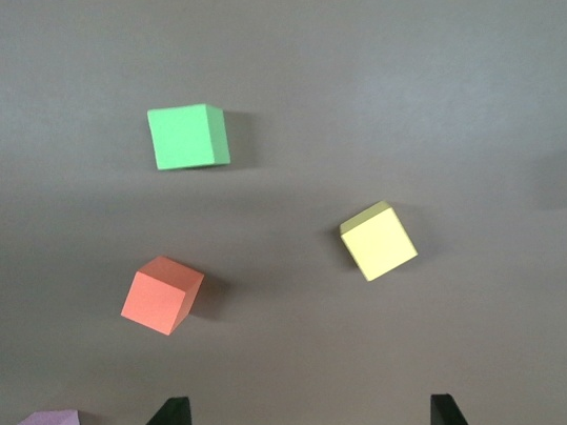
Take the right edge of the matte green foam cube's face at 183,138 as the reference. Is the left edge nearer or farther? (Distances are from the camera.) farther
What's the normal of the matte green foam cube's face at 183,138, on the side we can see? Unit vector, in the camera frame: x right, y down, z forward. x=-0.14, y=0.23, z=-0.96
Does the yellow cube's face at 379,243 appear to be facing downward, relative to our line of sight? yes
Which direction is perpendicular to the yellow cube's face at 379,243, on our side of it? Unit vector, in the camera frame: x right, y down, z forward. x=-0.15, y=0.15, z=-0.98
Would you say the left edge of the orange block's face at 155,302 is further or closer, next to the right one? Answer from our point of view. further
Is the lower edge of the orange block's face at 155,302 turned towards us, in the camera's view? no
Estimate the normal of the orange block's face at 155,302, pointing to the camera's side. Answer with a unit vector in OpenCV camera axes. x=-0.16, y=0.15, z=-0.98
